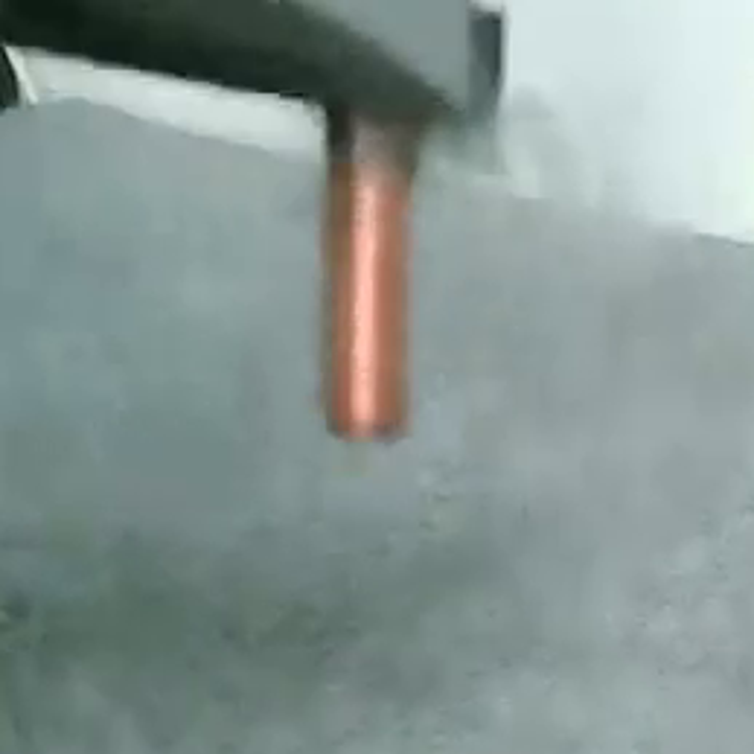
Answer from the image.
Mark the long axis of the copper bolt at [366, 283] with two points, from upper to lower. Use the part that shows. [370, 119] and [362, 439]
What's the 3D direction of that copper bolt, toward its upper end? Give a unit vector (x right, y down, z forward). [0.07, -0.99, 0.13]
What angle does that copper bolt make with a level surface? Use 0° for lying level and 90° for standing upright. 52°
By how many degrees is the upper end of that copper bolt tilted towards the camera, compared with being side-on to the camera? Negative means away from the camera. -11
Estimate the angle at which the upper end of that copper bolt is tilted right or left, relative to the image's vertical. right by 1°
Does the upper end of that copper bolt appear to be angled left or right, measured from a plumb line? right
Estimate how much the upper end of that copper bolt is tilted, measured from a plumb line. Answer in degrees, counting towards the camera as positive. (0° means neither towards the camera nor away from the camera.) -33
